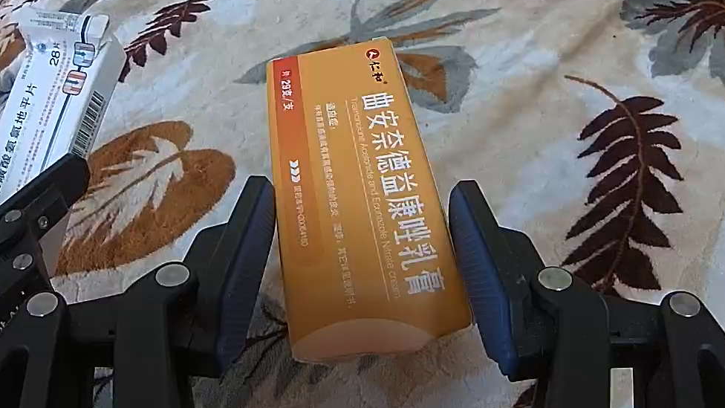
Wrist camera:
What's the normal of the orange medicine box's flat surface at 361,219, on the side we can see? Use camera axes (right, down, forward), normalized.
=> [-0.07, -0.48, -0.88]
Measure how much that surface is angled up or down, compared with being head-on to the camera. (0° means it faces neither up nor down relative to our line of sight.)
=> 27° up
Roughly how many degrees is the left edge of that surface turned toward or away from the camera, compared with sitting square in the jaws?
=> 5° away
